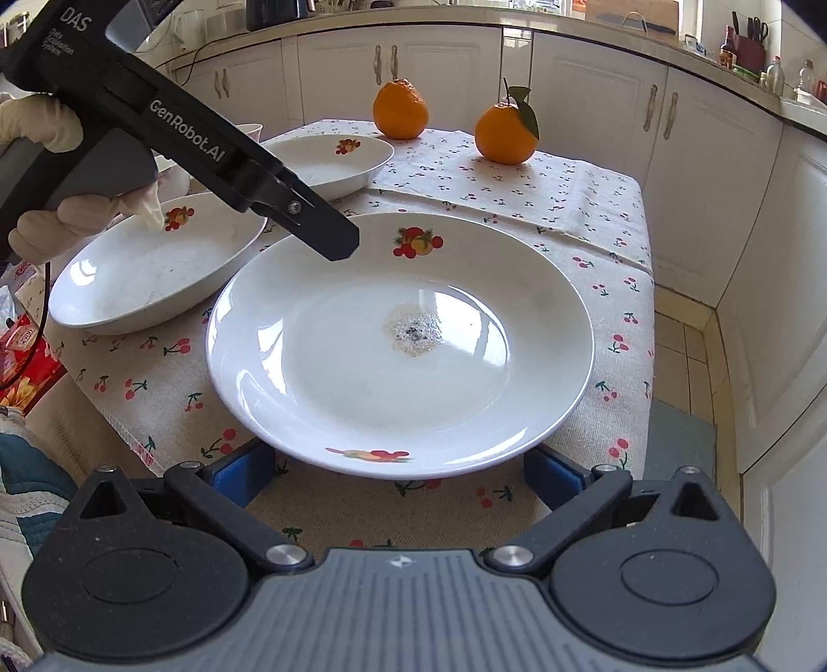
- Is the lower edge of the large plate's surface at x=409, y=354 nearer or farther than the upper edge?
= Nearer.
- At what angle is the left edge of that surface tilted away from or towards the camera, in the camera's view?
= 0°.
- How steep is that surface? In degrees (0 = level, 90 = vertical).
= 1°.
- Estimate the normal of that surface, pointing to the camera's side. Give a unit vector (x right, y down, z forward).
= [0.01, -0.73, -0.69]
